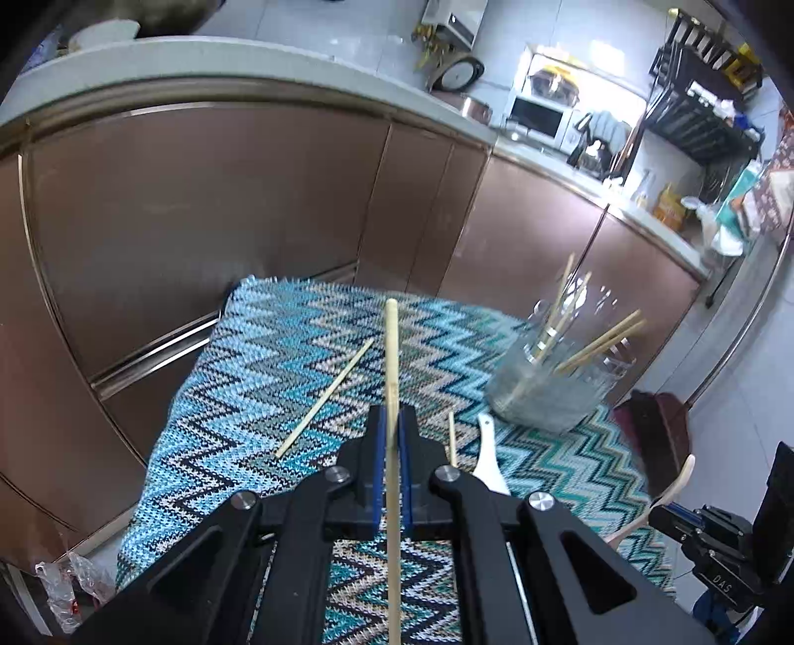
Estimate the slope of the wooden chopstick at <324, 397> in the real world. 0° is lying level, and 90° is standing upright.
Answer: 0°
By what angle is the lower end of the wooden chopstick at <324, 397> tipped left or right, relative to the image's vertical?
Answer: 39° left
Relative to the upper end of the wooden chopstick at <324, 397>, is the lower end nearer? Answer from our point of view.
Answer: Yes
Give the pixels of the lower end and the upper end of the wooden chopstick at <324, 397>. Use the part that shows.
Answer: <276, 457> and <372, 338>
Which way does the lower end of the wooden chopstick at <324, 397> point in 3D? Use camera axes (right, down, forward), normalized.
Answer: (-0.38, 0.49, -0.78)
